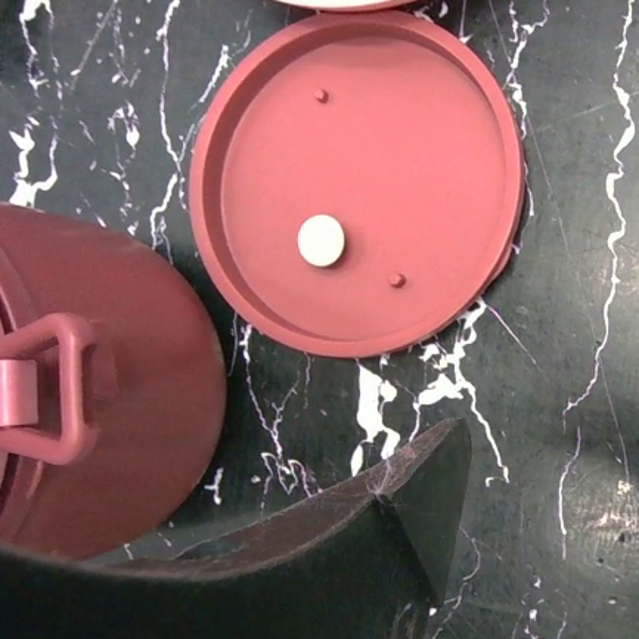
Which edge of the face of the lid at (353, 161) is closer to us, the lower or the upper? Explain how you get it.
Normal (right, down, forward): x=-0.51, y=-0.08, z=-0.86
Result: The lower edge.

